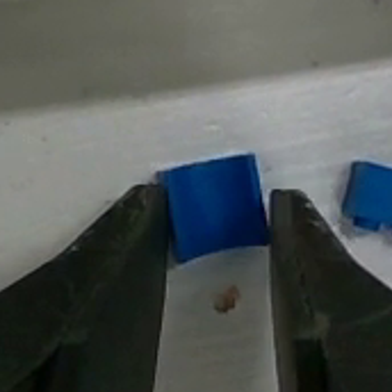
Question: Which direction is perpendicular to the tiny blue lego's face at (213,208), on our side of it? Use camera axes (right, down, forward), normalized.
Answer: (0.10, -0.03, -0.99)

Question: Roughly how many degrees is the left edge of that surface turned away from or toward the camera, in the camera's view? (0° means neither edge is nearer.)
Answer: 7° toward the camera

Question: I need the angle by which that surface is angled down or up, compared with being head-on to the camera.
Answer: 1° up

